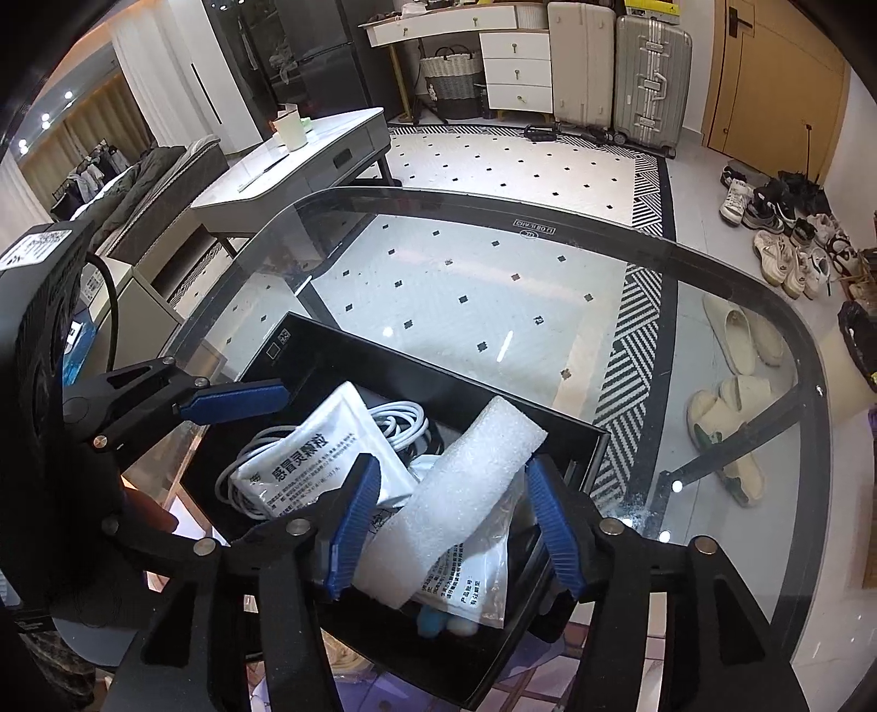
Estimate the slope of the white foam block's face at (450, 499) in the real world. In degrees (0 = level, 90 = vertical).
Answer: 15°.
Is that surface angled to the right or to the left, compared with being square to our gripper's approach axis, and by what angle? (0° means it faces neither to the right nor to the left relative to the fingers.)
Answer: 4° to the left.
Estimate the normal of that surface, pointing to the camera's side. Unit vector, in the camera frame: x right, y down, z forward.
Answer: (-0.10, -0.30, -0.95)
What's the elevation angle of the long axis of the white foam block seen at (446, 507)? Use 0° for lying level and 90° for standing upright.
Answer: 7°.
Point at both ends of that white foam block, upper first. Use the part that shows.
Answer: (525, 415) and (363, 593)
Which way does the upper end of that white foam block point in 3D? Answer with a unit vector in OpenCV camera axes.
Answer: (0.66, -0.73, 0.16)
